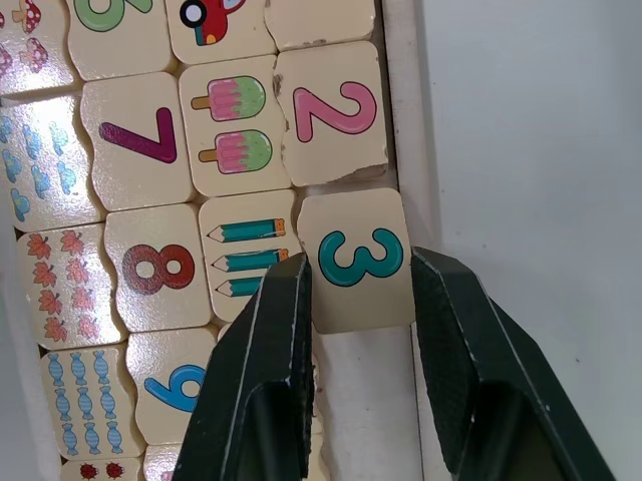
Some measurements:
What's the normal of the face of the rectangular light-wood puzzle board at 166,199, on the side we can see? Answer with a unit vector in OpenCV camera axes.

x=-0.07, y=0.15, z=-0.99

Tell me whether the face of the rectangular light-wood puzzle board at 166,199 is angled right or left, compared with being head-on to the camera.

left

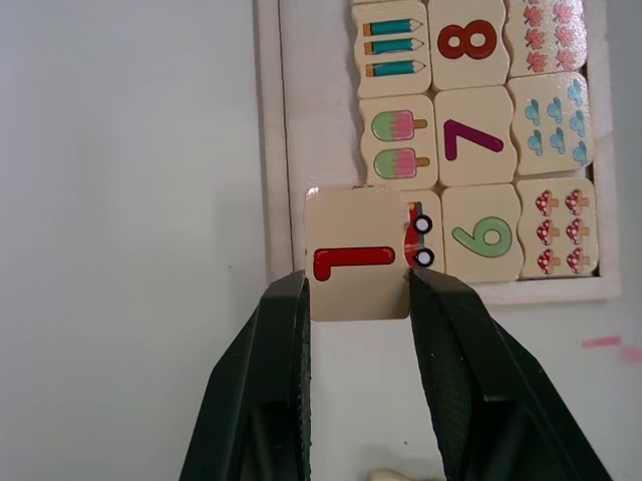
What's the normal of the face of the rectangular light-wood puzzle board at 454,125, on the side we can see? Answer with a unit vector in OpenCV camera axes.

x=-0.07, y=0.00, z=-1.00

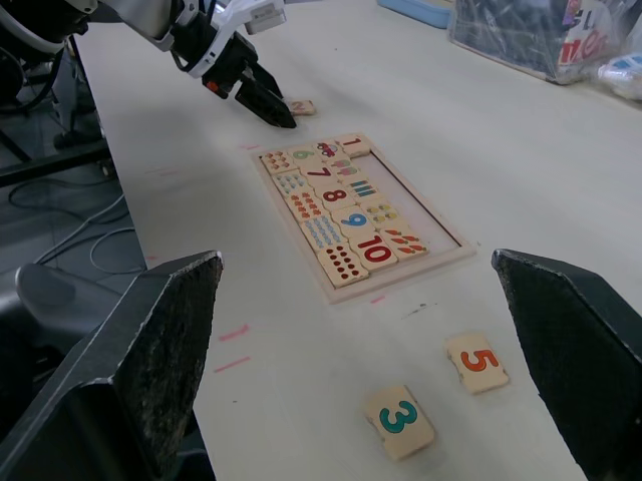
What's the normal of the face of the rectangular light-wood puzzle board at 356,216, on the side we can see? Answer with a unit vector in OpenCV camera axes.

x=0.03, y=-0.71, z=-0.70

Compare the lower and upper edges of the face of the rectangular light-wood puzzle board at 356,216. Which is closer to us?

lower

